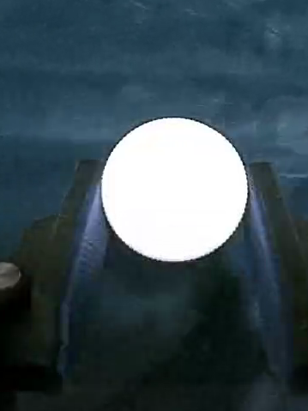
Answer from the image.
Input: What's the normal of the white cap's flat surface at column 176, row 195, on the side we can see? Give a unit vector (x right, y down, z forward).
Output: (0.02, -0.38, -0.93)
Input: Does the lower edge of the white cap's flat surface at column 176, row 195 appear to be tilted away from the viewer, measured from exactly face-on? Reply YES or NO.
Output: NO
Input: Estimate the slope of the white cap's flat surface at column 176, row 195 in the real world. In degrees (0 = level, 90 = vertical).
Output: 6 degrees.
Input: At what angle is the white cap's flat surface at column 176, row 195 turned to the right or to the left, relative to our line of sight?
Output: 4 degrees right.
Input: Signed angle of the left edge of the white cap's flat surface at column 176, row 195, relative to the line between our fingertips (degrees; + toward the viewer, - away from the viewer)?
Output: 3
